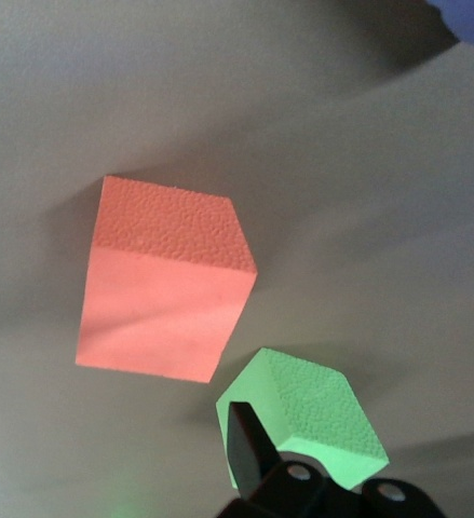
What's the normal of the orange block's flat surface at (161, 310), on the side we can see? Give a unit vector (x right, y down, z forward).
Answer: (0.18, 0.56, -0.81)
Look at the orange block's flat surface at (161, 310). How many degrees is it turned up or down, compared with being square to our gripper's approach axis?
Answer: Down by 30 degrees.
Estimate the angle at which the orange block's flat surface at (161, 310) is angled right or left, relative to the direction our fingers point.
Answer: Left by 2 degrees.
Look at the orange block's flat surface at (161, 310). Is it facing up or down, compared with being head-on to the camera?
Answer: Down.
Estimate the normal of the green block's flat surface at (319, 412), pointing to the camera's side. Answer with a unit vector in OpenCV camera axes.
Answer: (0.48, -0.76, -0.44)
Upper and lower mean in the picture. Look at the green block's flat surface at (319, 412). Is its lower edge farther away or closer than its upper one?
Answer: Closer.
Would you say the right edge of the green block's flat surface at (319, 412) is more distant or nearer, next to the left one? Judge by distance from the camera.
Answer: More distant.
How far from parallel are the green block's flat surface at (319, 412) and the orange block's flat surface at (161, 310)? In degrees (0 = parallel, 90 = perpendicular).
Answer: 89 degrees.
